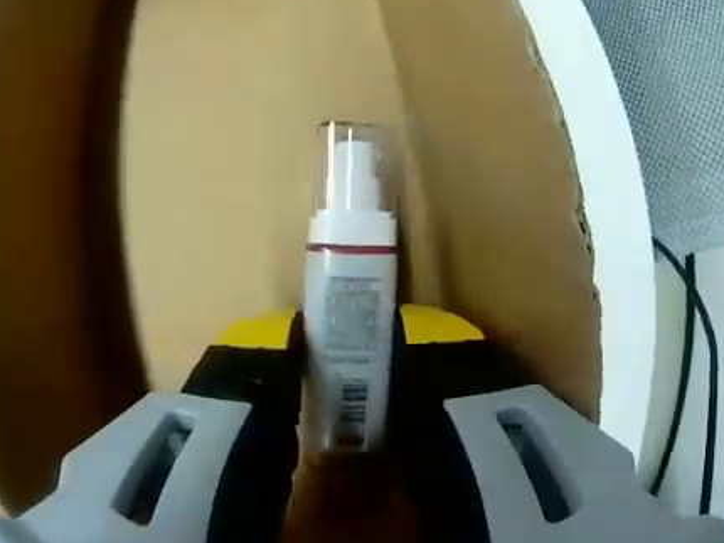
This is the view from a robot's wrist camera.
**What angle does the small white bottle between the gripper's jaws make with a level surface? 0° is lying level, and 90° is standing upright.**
9°

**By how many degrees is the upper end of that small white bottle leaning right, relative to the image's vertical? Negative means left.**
1

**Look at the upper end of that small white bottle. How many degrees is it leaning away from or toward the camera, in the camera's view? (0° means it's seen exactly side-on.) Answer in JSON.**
{"direction": "away", "degrees": 2}

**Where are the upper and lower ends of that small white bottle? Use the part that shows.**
(351, 122) and (348, 454)

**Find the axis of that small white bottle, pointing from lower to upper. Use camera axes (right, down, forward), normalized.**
(0.00, -1.00, 0.09)

